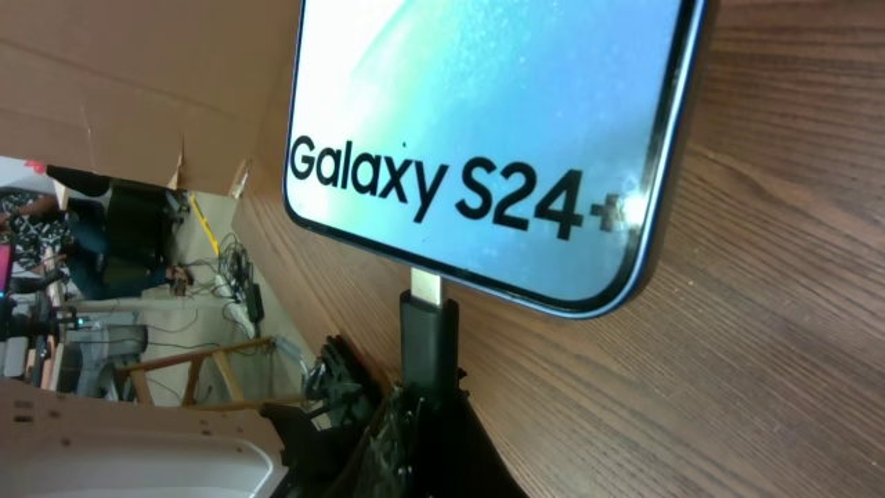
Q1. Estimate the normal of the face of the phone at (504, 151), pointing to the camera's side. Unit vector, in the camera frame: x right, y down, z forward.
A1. (-0.55, -0.01, -0.84)

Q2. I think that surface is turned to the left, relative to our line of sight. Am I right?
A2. yes

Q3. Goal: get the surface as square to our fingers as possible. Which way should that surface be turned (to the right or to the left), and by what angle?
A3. turn it 36° to the right

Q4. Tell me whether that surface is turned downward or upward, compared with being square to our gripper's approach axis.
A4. upward

